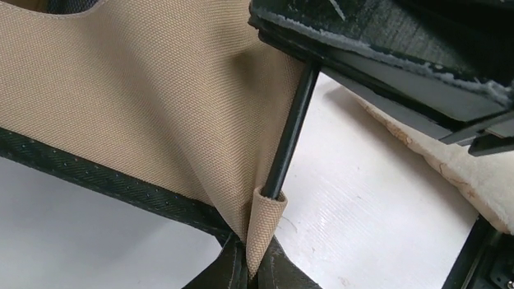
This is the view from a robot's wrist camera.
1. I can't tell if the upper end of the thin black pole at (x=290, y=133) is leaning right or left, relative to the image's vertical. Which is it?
right
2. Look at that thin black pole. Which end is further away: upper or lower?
upper
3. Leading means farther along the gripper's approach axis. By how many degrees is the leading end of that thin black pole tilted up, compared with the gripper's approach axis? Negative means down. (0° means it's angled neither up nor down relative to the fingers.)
39
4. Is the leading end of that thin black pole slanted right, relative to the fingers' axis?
yes
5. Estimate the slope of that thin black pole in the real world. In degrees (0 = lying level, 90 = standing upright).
26°
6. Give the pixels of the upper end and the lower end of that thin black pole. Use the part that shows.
(x=313, y=62) and (x=268, y=197)
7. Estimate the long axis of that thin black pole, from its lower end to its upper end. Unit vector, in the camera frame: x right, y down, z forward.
x=0.32, y=-0.93, z=0.17
